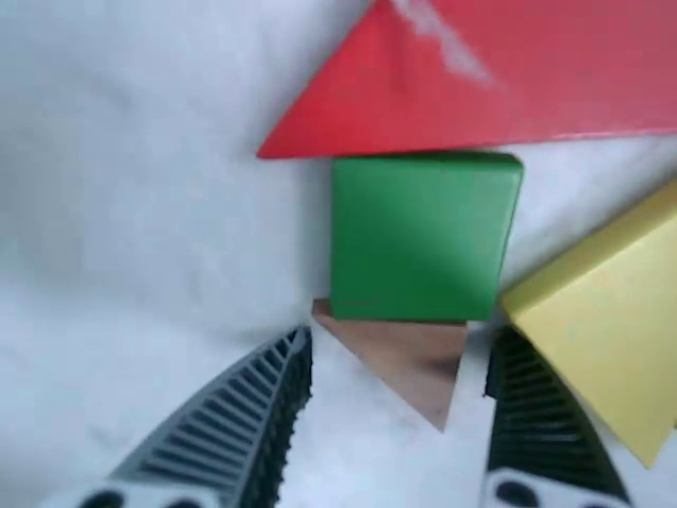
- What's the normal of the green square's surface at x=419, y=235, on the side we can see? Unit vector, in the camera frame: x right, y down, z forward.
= (-0.05, 0.48, -0.88)
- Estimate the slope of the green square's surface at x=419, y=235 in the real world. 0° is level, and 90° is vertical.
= 2 degrees
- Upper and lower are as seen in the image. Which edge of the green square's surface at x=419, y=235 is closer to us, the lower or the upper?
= The upper edge
